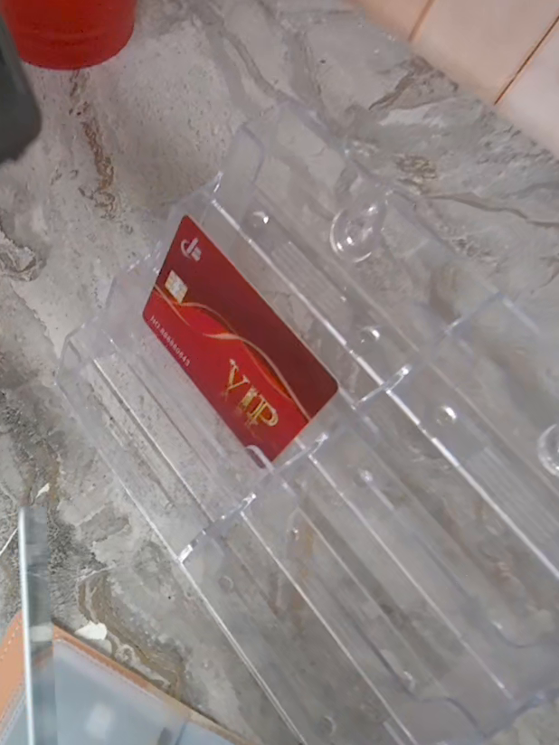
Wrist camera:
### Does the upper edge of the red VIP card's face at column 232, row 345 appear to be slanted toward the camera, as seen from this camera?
yes

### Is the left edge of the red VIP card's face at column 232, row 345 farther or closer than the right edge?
farther

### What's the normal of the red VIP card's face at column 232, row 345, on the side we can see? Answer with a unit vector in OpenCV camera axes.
x=-0.59, y=0.29, z=-0.75

